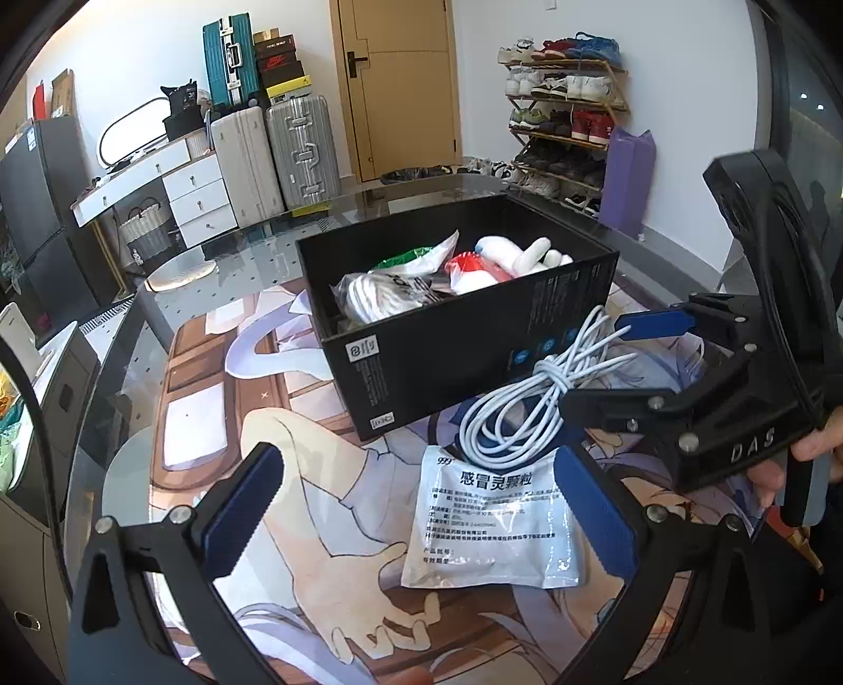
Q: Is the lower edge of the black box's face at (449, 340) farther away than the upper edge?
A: Yes.
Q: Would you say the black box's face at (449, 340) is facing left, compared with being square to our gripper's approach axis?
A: No.
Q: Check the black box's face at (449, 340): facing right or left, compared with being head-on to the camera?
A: Right.
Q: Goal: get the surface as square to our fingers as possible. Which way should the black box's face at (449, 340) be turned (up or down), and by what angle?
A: Turn it up by 26°.
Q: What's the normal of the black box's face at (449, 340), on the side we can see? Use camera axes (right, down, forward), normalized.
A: (0.42, 0.59, -0.69)
